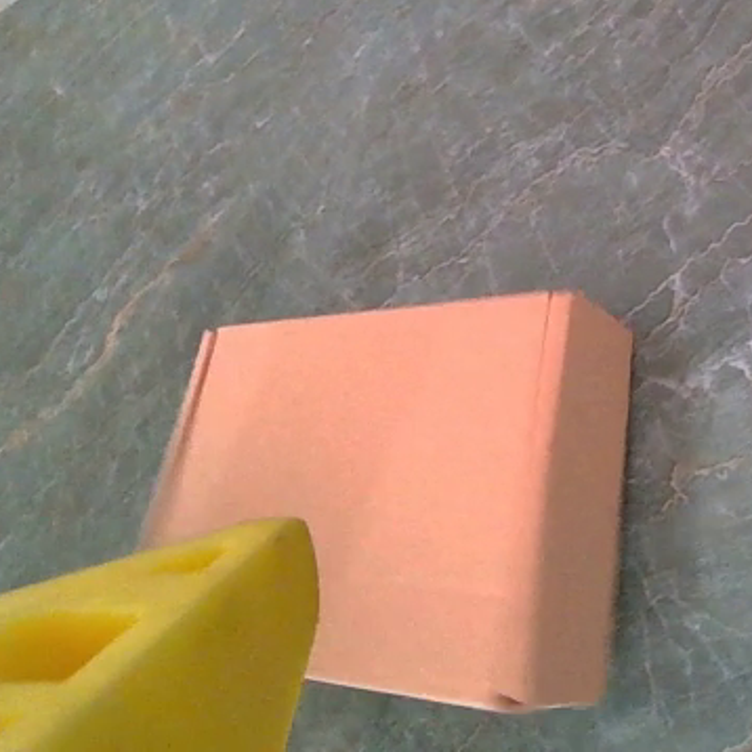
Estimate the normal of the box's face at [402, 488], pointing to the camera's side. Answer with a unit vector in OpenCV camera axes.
(-0.69, -0.25, -0.68)
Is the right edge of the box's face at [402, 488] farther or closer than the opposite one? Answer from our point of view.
closer
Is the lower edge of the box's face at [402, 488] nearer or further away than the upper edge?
nearer
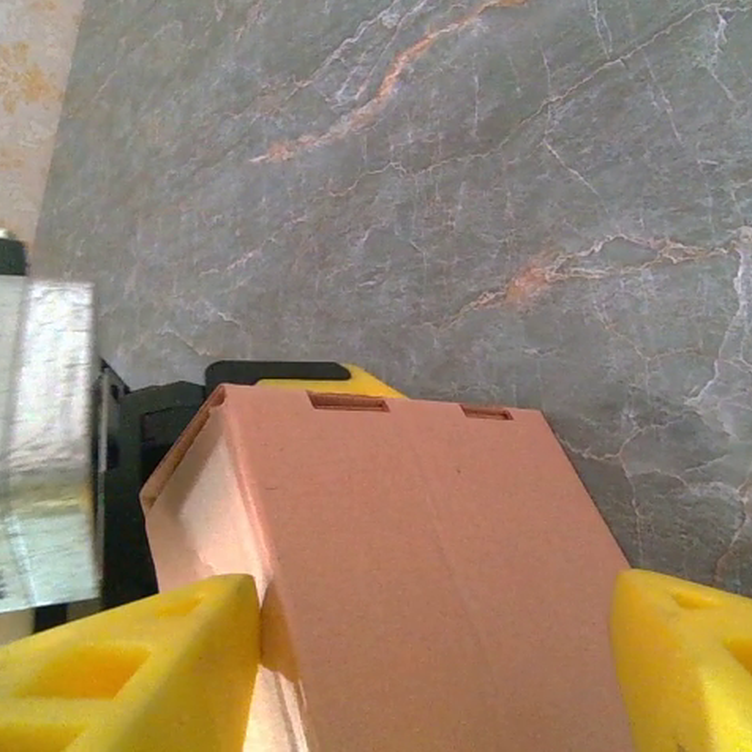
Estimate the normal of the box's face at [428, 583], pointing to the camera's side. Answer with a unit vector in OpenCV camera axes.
(0.47, -0.67, -0.57)
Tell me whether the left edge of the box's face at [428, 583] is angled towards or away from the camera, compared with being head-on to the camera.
towards
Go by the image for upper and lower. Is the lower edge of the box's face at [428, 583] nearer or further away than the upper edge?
nearer
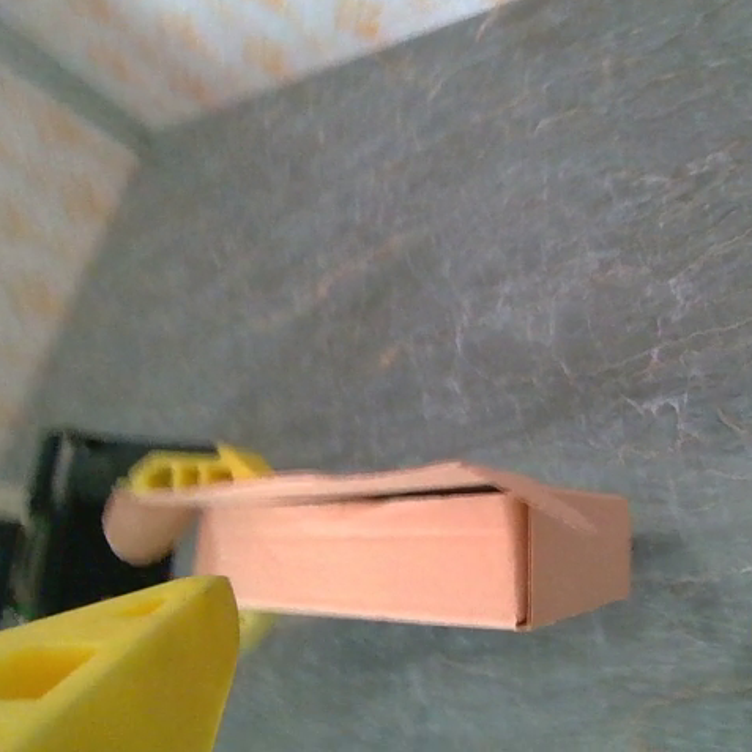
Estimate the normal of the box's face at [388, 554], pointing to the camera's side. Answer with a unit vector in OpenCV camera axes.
(-0.65, -0.17, -0.74)
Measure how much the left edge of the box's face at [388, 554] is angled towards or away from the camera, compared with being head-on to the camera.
40° away
